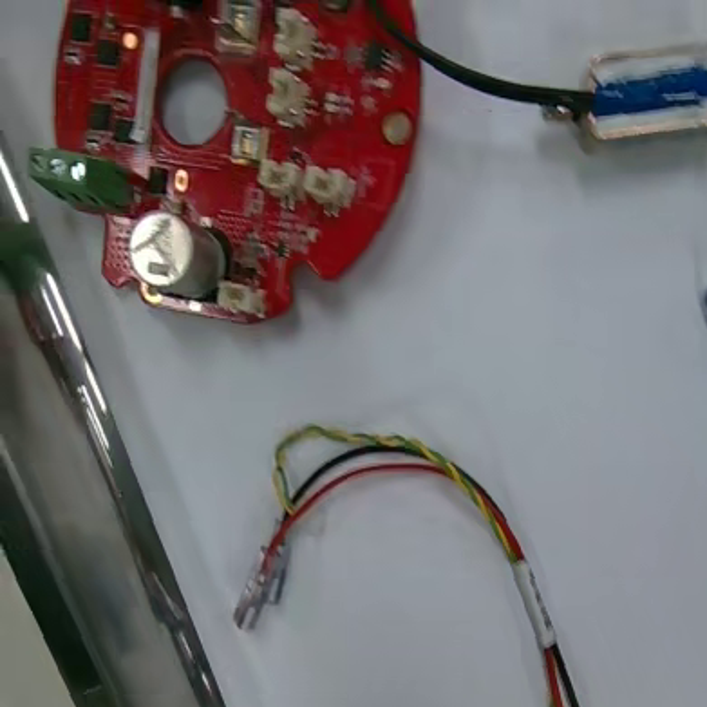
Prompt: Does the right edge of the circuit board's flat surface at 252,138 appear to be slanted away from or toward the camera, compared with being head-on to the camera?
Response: Toward

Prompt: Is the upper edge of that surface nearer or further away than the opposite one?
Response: Further away

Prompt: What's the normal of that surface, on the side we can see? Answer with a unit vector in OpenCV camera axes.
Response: (-0.33, -0.09, -0.94)

